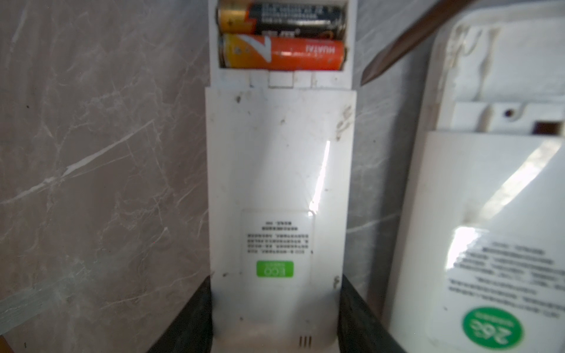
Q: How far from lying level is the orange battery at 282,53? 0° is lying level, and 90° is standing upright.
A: 22°
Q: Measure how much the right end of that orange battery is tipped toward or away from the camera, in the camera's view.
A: 1° away from the camera
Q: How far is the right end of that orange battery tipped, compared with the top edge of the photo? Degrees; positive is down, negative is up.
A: 2
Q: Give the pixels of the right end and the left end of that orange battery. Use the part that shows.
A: 345,56 and 219,51
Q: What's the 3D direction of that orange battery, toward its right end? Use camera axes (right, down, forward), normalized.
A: x=1.00, y=0.04, z=0.04
